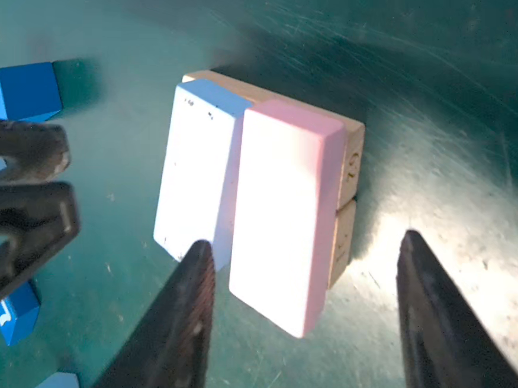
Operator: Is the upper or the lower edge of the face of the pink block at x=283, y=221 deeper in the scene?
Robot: the lower edge
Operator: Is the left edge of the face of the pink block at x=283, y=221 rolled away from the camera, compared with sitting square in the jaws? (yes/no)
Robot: yes
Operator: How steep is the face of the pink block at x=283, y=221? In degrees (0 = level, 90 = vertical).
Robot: 3°
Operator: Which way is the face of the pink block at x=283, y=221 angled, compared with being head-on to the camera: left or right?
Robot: left
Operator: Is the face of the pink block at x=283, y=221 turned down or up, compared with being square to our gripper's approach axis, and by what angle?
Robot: up by 23°
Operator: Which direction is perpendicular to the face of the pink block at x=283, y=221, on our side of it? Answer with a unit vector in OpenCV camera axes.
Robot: (-0.58, 0.35, -0.74)
